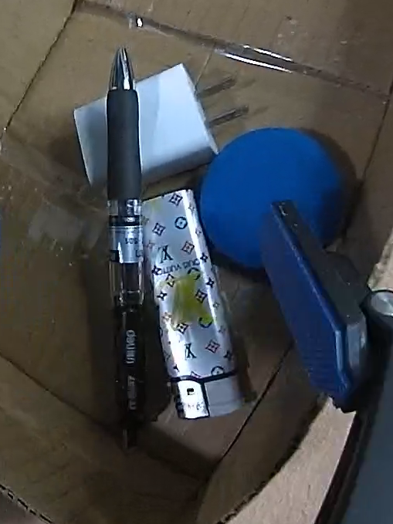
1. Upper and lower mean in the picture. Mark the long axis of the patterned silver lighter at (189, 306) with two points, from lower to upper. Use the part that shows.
(209, 418) and (167, 192)
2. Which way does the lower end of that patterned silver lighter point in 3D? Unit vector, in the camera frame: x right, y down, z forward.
[0.20, 0.98, -0.08]
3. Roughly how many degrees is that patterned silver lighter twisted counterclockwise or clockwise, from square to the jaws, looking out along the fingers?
Counterclockwise by 12 deg.
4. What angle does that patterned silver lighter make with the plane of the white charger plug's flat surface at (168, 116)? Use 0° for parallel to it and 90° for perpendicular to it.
3 deg.
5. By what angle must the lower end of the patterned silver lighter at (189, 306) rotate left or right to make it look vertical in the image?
Turn it left by 11 deg.
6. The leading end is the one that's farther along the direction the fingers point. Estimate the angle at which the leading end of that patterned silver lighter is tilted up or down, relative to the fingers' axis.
Up by 48 deg.
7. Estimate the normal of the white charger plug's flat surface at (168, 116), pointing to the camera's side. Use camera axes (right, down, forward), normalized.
[-0.22, -0.09, -0.97]
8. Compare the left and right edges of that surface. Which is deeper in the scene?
Left.
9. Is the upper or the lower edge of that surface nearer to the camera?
Lower.
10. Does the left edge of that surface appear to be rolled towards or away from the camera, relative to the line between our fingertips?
Away.
